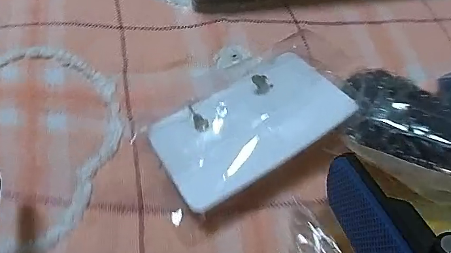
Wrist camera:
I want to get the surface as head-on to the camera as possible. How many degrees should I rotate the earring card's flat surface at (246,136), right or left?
Turn it 7 degrees right
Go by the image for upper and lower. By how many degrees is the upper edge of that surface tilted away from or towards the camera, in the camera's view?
32 degrees away
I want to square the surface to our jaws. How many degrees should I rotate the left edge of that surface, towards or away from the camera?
Turn it 17 degrees towards the camera
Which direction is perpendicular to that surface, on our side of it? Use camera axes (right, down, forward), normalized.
[-0.15, -0.54, -0.82]
